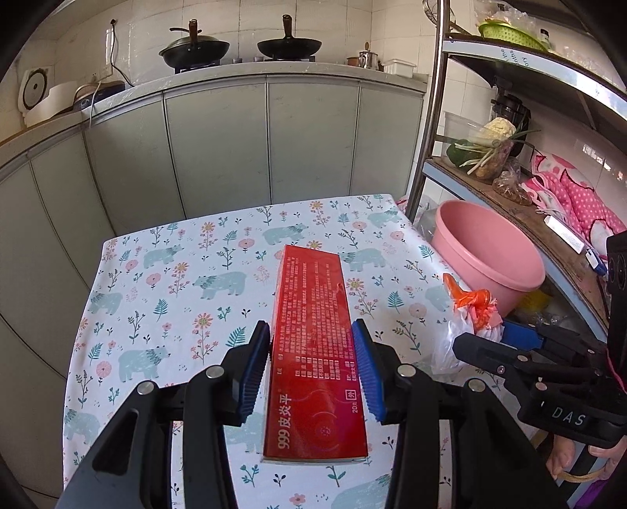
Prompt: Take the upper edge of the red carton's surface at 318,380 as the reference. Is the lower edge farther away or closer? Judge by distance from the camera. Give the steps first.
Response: Normal (right, down, forward): x=0.24, y=-0.79, z=-0.57
Result: Closer.

